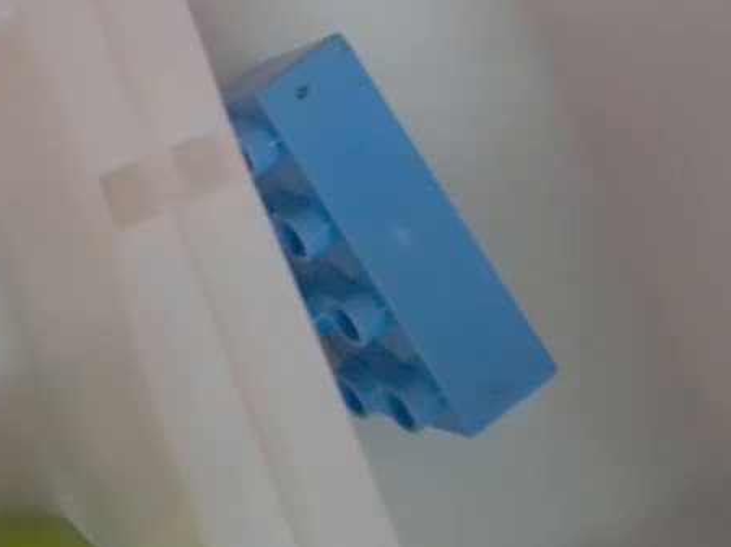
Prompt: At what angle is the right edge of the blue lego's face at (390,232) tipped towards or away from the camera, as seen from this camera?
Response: Away from the camera by 28 degrees.

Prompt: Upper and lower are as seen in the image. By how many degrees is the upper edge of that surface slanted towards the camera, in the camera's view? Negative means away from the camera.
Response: -2

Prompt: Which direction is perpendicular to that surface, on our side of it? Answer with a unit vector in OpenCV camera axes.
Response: x=0.46, y=0.00, z=-0.89

